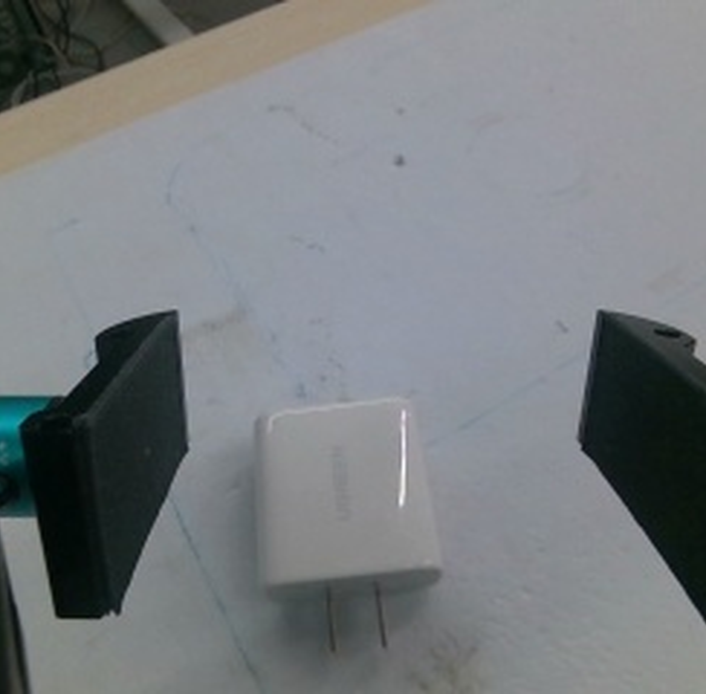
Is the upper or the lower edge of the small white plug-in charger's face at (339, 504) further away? The upper edge
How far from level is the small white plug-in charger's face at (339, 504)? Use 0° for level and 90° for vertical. 3°
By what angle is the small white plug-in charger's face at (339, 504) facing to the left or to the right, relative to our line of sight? To the left by 2°
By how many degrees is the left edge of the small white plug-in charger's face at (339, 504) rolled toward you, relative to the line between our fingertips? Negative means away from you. -3
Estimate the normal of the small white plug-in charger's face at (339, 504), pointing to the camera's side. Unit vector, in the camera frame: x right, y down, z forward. x=-0.02, y=-0.57, z=-0.82
